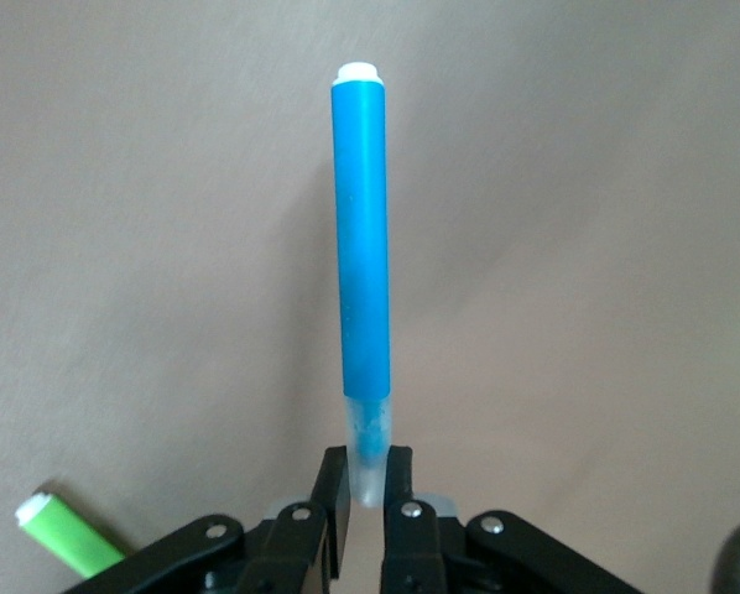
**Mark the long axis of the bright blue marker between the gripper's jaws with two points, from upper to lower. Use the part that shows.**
(x=359, y=62) and (x=369, y=507)

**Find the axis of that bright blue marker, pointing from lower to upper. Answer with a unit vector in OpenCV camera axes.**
[-0.02, -0.97, -0.23]

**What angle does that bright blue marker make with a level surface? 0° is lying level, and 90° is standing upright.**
3°

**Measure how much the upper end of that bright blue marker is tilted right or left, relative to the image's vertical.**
left by 1°

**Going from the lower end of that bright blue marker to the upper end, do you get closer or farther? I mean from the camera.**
closer

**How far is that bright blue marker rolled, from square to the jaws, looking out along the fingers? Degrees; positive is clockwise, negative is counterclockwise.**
0

